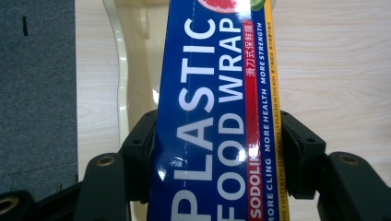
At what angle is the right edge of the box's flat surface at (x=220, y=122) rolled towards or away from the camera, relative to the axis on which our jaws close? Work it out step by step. Normal (right, down, forward): x=0.03, y=-0.30, z=-0.95
Line between the fingertips: x=1.00, y=0.00, z=0.00
Result: Away from the camera by 2°
